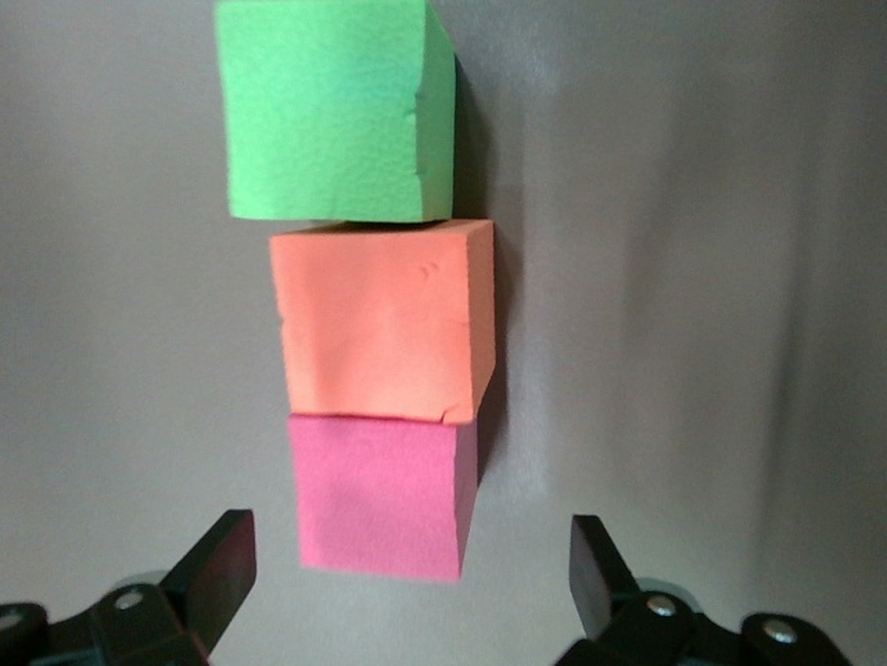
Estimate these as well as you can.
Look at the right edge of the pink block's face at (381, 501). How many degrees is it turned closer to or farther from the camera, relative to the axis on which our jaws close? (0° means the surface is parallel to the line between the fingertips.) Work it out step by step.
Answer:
Normal (right, down, forward): x=-0.12, y=0.28, z=-0.95
Line between the fingertips: x=1.00, y=-0.02, z=-0.01
Result: closer by 7 degrees
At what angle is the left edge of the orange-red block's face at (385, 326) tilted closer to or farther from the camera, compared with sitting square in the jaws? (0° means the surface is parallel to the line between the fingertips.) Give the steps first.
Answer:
Normal (right, down, forward): x=-0.13, y=0.24, z=-0.96
Line between the fingertips: x=1.00, y=-0.02, z=-0.01
Result: farther by 7 degrees
